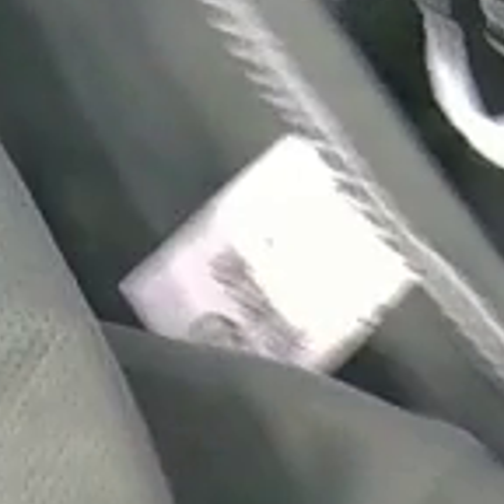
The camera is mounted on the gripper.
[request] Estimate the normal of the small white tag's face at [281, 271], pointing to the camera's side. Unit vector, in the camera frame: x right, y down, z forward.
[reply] x=-0.33, y=-0.03, z=-0.94
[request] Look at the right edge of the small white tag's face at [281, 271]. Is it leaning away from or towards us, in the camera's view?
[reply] towards
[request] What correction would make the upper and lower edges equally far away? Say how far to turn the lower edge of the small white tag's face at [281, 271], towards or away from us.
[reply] turn it 1 degree away from us
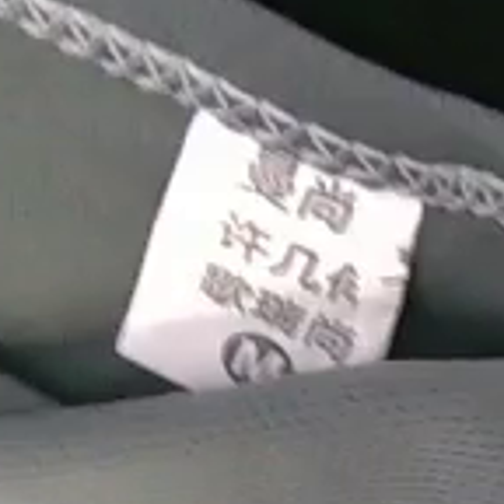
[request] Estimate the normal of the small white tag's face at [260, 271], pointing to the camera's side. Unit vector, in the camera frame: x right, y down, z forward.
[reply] x=-0.34, y=0.44, z=-0.83
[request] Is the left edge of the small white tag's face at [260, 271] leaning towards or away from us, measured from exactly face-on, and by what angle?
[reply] 22 degrees away
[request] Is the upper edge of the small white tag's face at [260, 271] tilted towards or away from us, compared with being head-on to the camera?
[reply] towards
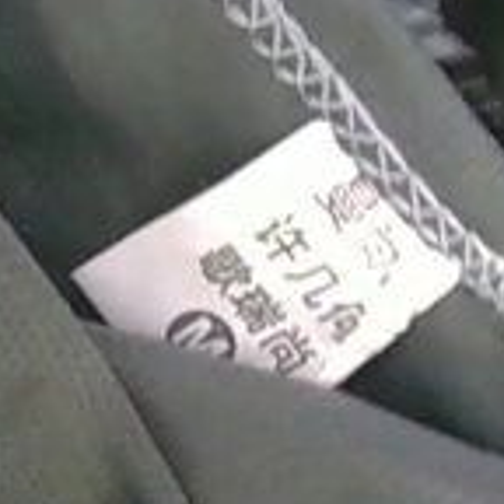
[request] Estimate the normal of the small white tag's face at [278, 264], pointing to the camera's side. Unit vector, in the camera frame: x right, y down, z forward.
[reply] x=-0.05, y=0.38, z=-0.93
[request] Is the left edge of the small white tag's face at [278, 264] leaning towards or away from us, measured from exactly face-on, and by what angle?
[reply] 2 degrees away
